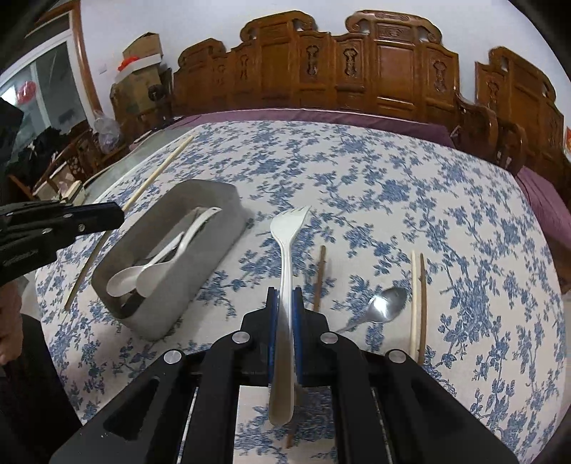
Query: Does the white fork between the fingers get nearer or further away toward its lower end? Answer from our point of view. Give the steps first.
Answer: Ends: lower (282, 425); upper (286, 205)
Axis, upper to lower (right, down, forward): [-0.02, 0.85, -0.53]
Result: Nearer.
